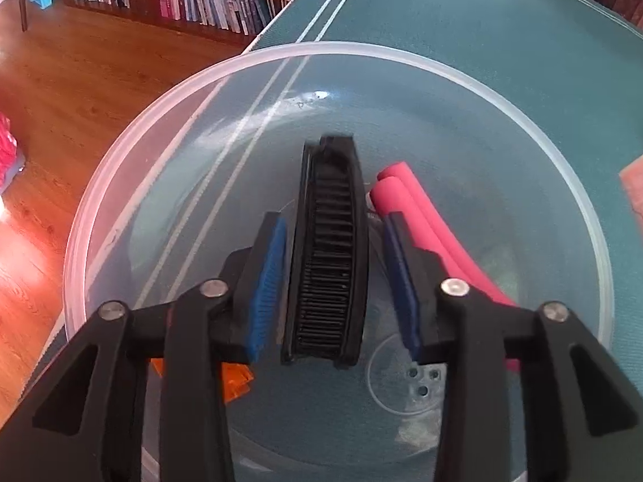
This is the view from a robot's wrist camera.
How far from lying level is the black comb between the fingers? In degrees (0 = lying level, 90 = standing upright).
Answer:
2°
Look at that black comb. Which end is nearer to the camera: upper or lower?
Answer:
Lower
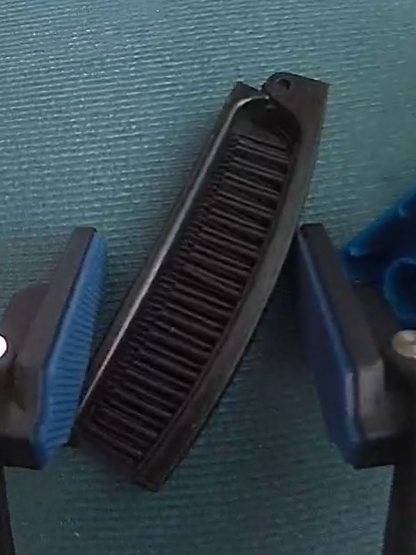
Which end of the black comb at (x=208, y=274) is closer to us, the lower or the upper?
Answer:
Lower
